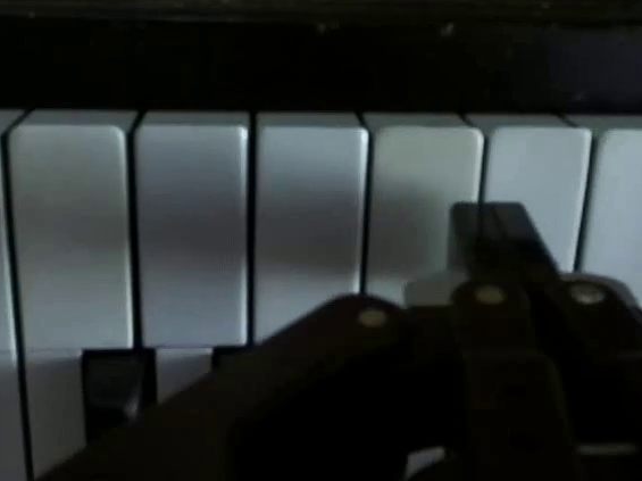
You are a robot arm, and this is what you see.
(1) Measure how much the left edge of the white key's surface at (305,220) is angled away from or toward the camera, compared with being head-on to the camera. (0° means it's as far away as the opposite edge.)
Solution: 4° toward
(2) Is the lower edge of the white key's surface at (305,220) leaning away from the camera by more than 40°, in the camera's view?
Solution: no
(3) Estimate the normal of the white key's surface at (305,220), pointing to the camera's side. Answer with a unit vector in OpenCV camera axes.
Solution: [0.09, 0.35, -0.93]
